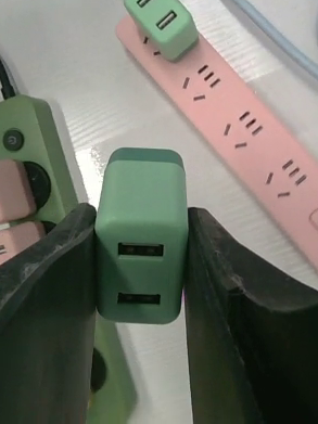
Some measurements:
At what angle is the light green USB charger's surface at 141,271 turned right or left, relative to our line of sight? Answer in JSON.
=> {"direction": "left", "degrees": 3}
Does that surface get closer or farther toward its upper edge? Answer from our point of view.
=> closer
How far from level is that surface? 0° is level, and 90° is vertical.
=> 26°
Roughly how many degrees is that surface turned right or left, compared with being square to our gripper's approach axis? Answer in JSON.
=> {"direction": "left", "degrees": 2}
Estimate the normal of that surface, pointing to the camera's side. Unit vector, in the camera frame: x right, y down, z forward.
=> (0.00, 0.51, -0.86)
